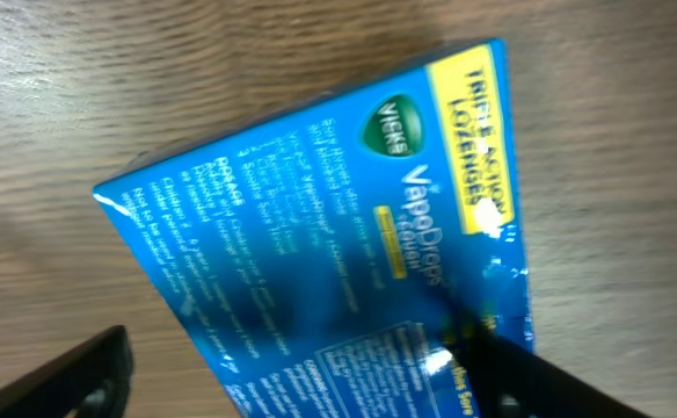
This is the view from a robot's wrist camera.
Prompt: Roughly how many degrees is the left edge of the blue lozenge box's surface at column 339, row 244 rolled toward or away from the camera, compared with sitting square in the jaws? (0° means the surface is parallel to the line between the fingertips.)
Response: Toward by 1°.

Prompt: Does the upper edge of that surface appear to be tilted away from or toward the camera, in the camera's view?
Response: Toward.

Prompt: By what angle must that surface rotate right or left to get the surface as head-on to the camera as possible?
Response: Turn it left by 5°.

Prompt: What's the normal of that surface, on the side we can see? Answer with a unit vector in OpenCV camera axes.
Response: [0.08, 0.41, -0.91]

